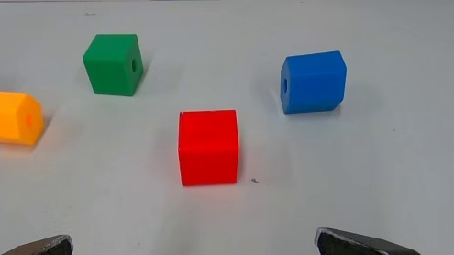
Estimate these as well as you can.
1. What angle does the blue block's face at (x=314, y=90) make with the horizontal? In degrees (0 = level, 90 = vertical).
80°
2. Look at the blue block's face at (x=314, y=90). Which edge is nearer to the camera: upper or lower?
the upper edge
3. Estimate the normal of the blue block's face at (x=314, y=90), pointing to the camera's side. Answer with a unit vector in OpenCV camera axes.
x=0.05, y=0.54, z=-0.84
